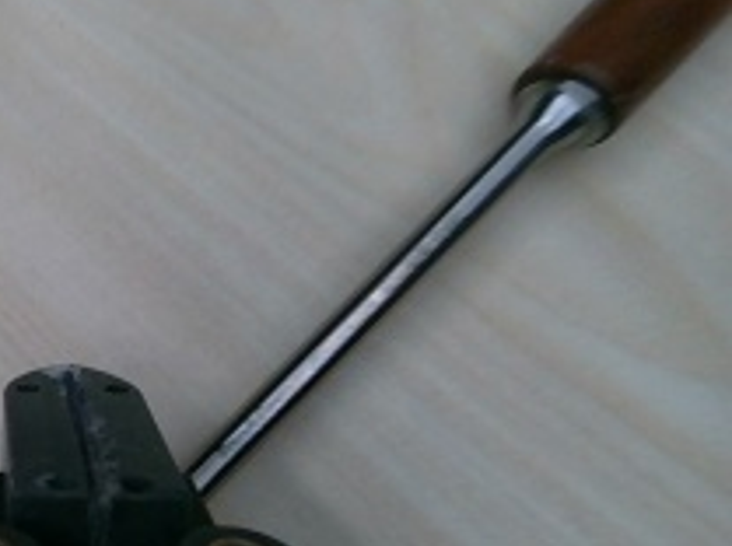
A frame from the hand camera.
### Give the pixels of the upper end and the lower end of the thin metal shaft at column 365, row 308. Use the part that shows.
column 585, row 85 and column 190, row 485

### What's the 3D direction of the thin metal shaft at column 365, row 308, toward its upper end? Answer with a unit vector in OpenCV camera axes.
(0.61, -0.68, 0.42)

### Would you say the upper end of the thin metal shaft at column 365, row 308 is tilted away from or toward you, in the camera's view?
Away

